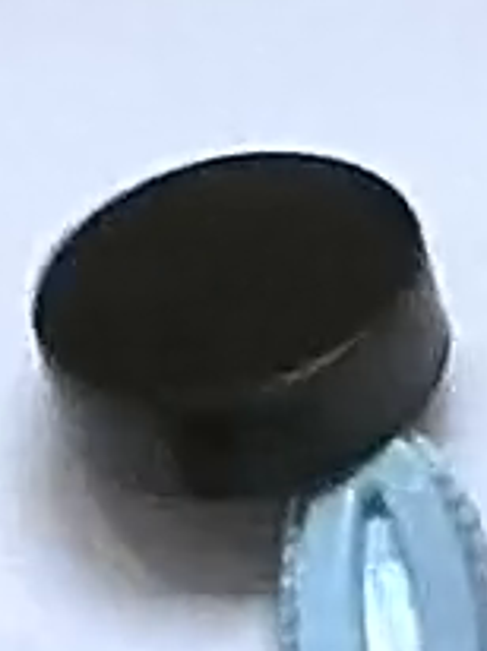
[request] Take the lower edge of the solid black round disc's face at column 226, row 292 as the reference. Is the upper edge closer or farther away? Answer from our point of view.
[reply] farther away
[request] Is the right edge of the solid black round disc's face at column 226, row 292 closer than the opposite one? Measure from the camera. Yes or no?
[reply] yes
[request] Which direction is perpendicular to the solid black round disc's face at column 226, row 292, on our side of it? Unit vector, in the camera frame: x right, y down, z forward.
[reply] x=-0.29, y=-0.56, z=-0.78
